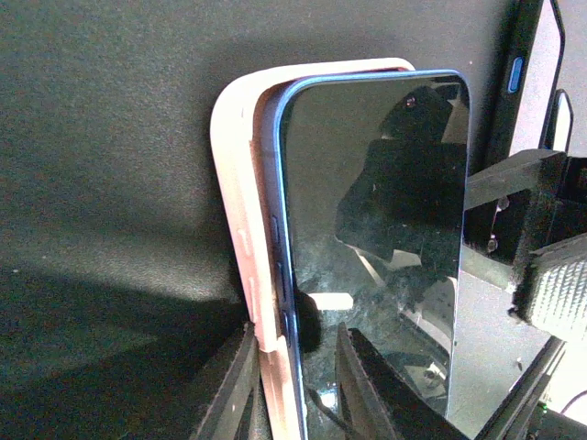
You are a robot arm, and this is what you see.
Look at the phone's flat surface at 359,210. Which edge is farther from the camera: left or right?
Right
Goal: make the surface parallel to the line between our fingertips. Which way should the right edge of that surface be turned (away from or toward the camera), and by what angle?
Turn it toward the camera by 35 degrees
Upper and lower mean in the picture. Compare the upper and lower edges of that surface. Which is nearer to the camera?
Upper
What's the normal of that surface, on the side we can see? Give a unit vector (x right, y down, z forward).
[0.56, 0.20, -0.81]
